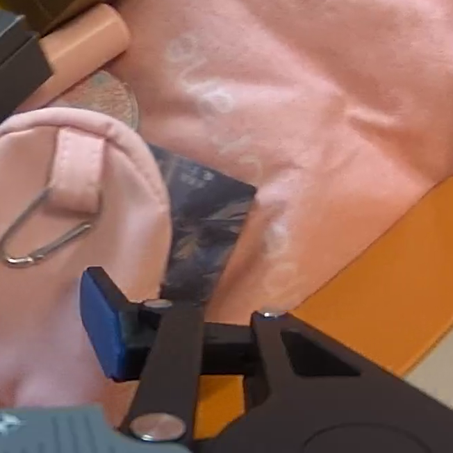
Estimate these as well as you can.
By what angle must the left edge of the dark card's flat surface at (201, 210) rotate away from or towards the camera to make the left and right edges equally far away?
turn it away from the camera by 9 deg
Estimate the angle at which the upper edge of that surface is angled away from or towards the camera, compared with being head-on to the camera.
away from the camera by 7 deg
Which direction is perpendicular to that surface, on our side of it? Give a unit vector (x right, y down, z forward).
(0.21, -0.09, -0.97)
